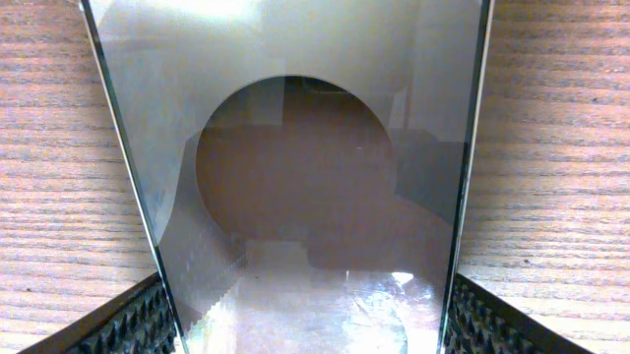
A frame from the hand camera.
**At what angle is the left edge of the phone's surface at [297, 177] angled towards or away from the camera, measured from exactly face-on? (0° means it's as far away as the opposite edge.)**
5 deg away

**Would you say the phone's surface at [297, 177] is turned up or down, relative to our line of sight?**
down

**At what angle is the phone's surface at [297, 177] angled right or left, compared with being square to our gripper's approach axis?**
1 deg left

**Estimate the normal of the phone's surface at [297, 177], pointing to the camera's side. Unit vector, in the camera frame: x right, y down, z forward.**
[-0.03, 0.37, -0.93]

